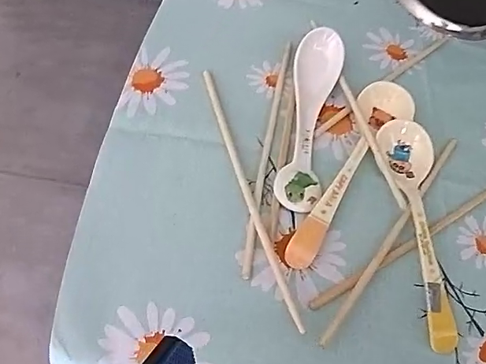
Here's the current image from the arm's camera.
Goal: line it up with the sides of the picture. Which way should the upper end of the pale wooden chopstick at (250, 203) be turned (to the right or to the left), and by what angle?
Turn it 21° right
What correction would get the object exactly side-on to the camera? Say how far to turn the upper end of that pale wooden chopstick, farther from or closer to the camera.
Turn it 29° closer to the camera
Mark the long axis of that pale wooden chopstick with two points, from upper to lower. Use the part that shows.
(205, 70) and (304, 334)
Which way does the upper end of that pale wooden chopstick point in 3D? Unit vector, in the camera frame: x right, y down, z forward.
x=-0.31, y=-0.82, z=0.48
